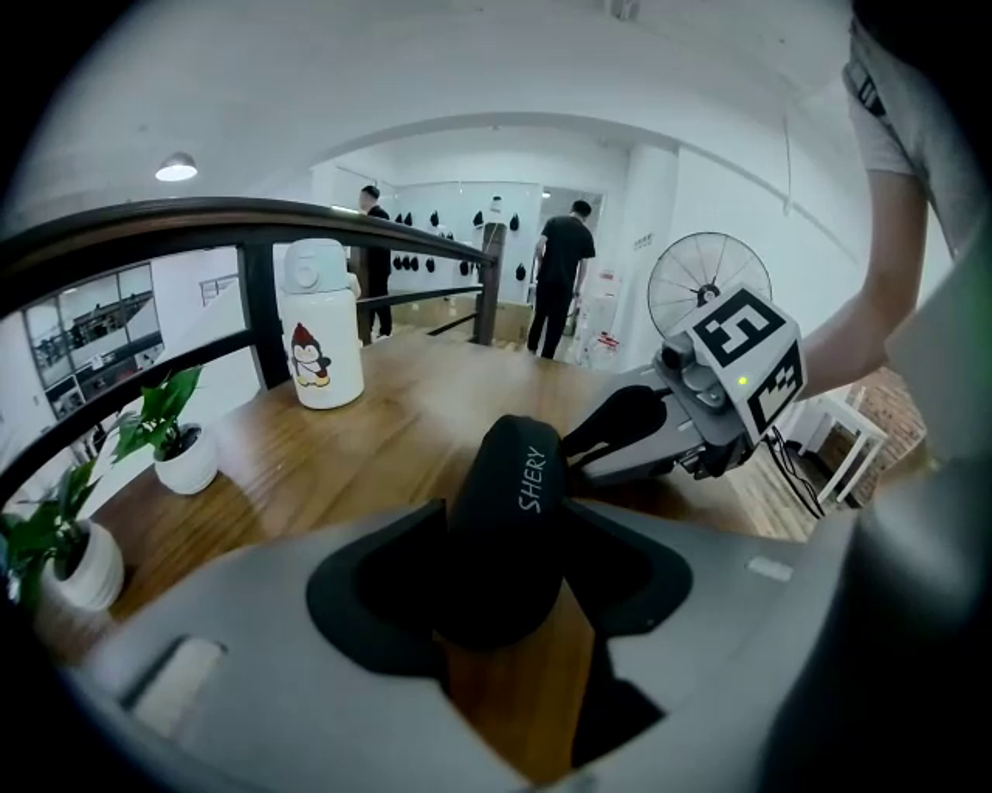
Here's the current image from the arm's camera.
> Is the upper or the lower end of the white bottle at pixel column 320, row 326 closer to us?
Upper
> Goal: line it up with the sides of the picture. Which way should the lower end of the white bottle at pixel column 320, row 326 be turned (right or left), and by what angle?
Turn it left by 5°
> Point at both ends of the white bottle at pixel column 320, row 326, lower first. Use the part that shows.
column 333, row 407 and column 317, row 240
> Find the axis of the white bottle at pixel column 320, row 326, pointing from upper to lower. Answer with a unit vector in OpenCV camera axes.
[-0.10, 0.90, 0.42]
